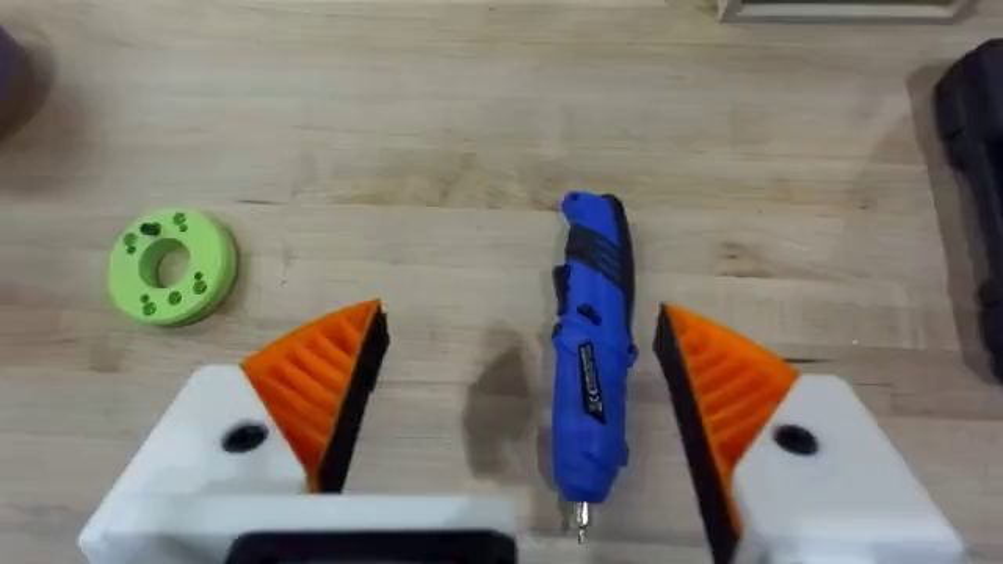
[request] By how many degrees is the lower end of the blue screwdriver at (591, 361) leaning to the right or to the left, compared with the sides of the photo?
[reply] Left by 3 degrees.
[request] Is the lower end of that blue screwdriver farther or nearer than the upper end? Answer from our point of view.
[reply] Nearer.
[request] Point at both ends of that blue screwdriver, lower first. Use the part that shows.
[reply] (582, 543) and (600, 193)
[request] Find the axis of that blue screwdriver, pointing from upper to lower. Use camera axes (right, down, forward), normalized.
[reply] x=-0.09, y=0.96, z=-0.27
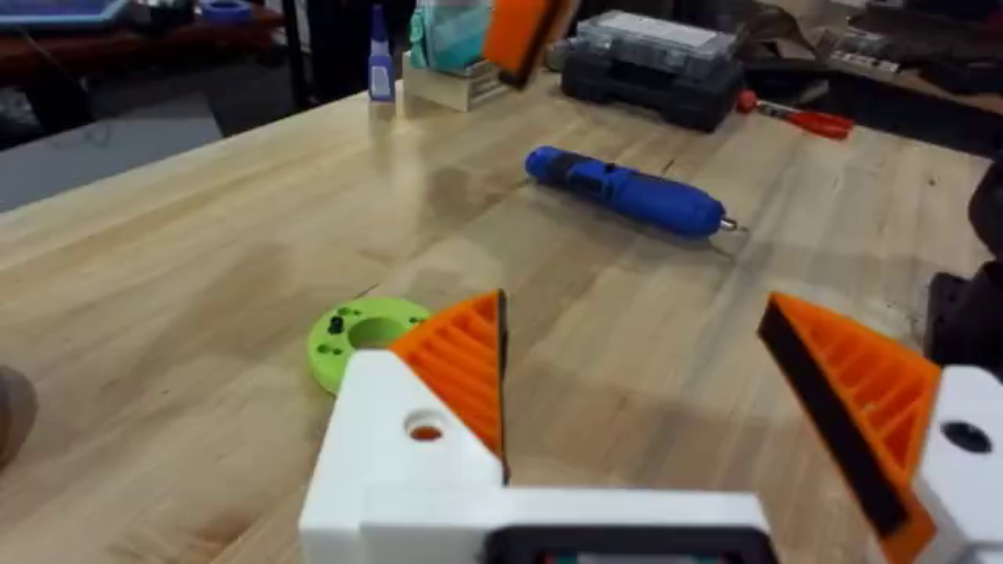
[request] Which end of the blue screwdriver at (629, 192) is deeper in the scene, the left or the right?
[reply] Left.
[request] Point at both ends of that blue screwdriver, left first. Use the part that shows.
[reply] (527, 156) and (737, 230)
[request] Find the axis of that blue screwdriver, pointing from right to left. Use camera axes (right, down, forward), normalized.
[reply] x=-0.81, y=-0.39, z=0.44
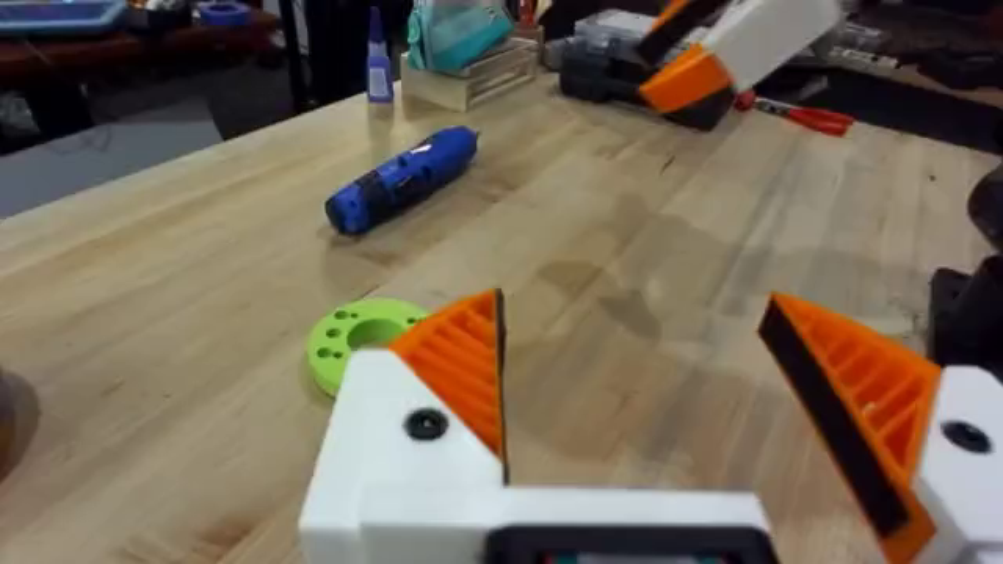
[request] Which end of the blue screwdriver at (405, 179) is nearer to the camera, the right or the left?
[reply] Left.
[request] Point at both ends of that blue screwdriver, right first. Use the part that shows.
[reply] (477, 134) and (332, 224)
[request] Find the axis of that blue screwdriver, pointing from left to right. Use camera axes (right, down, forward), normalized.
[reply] x=0.53, y=-0.52, z=0.67
